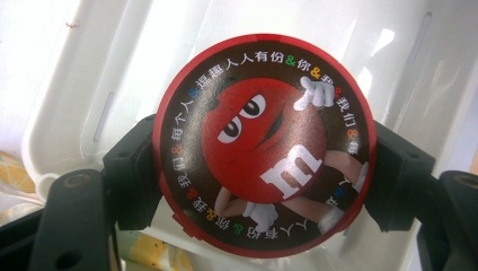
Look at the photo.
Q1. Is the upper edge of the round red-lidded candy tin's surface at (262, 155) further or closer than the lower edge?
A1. Closer.

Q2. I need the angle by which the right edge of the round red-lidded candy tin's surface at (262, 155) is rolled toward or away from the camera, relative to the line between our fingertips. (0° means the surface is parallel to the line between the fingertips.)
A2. 1° toward the camera.

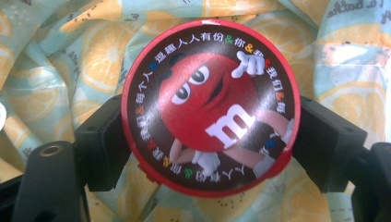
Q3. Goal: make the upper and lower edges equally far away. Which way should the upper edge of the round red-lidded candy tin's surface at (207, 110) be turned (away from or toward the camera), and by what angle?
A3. Turn it 5° toward the camera.

